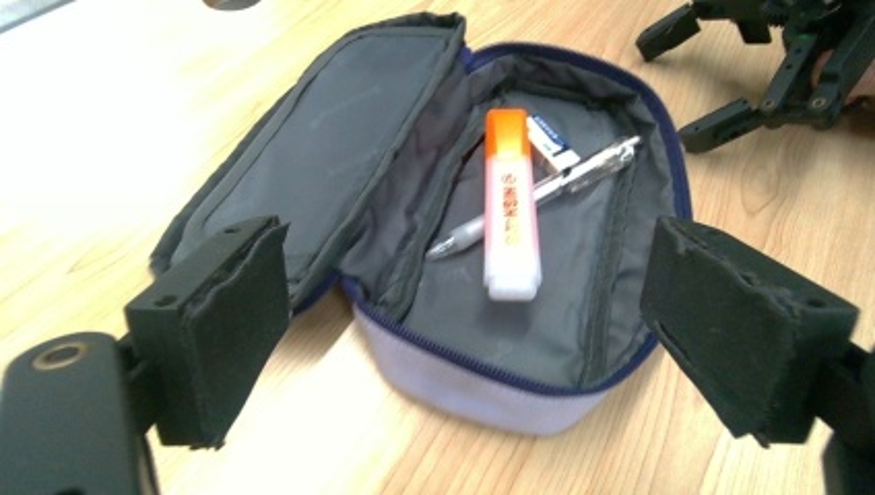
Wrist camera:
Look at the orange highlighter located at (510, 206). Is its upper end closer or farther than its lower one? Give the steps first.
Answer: Ends: upper (504, 109); lower (515, 300)
Axis, lower to upper (right, down, forward): x=0.05, y=-0.82, z=0.57
Result: Farther.
